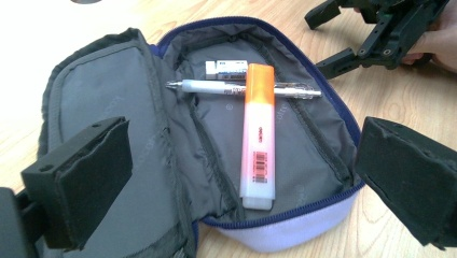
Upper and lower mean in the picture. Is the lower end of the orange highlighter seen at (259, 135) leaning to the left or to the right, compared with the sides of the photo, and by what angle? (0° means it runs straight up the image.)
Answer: to the left by 1°
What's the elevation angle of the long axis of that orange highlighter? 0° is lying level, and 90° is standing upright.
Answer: 12°
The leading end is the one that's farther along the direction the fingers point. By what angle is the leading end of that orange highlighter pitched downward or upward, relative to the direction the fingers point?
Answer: upward by 50°
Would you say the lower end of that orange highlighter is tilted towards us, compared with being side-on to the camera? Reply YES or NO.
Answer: YES
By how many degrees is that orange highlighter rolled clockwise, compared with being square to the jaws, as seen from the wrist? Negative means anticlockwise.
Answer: 5
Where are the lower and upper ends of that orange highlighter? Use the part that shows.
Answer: (257, 208) and (260, 63)
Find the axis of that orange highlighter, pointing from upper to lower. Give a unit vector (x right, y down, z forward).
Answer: [-0.07, 0.92, -0.37]
